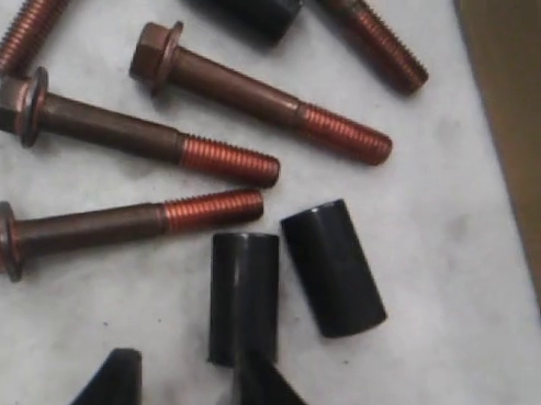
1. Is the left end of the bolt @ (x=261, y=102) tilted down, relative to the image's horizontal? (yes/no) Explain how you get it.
Ends: left (x=135, y=49); right (x=388, y=154)
Result: No
